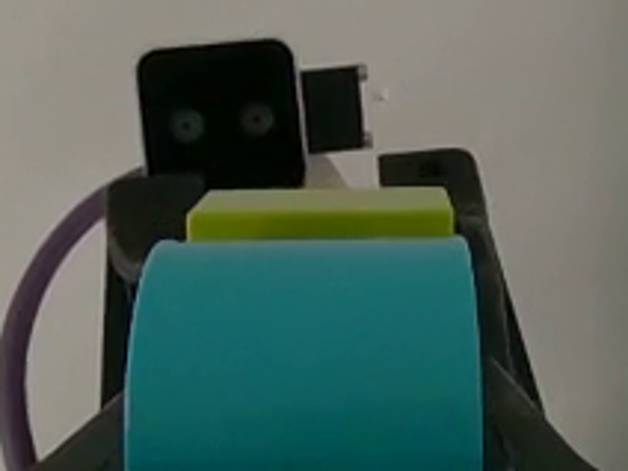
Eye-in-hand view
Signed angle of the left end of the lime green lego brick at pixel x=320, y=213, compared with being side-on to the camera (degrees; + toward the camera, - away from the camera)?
-2

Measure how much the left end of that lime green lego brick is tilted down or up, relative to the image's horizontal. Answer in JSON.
{"direction": "down", "degrees": 1}

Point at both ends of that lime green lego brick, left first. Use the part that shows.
x=187, y=215 and x=451, y=210

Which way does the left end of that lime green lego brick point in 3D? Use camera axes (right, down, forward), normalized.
(-1.00, 0.02, 0.04)

